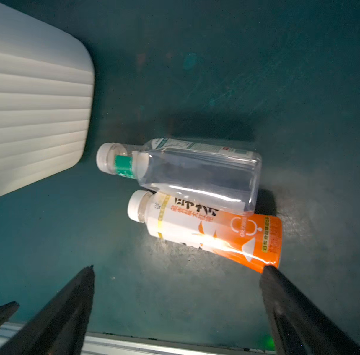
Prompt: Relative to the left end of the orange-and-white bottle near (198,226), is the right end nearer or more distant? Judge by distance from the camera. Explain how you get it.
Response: Ends: right (280,253); left (128,204)
Axis, left to right (right, down, forward): [0.93, 0.21, -0.30]
Result: Nearer

